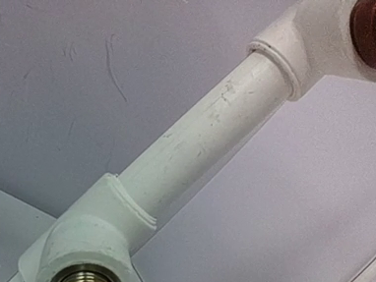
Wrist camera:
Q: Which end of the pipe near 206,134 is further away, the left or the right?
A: The right end
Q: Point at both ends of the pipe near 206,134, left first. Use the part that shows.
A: 136,201 and 277,66
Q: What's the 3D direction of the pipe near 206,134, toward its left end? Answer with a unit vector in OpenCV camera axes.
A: [-0.72, 0.68, -0.16]
